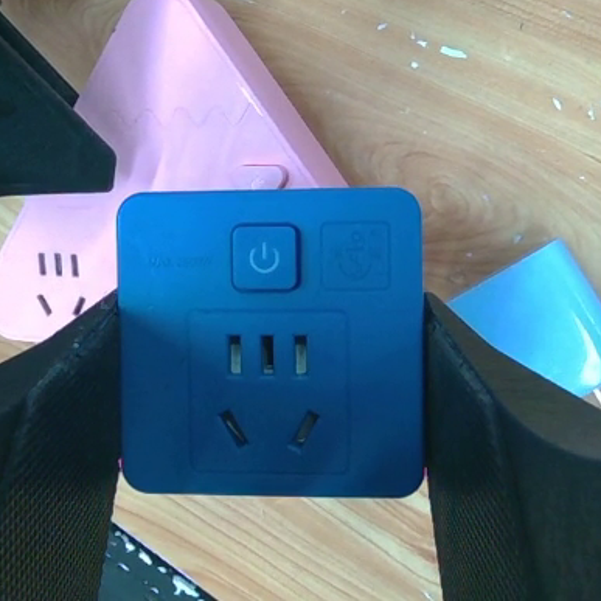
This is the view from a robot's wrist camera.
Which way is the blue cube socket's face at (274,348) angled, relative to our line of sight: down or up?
Down.

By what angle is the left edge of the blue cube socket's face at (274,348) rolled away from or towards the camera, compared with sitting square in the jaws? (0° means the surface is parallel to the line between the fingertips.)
Away by 4 degrees.

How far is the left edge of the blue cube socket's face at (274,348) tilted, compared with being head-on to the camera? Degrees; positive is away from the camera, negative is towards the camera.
7

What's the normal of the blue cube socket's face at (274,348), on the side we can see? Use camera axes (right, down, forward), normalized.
x=-0.08, y=0.14, z=-0.99

